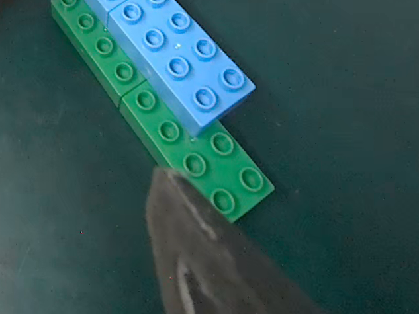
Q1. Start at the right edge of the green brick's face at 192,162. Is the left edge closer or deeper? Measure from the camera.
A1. closer

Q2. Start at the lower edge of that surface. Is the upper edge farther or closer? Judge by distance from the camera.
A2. farther

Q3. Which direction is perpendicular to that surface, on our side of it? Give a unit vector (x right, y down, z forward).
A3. x=0.24, y=-0.17, z=-0.96

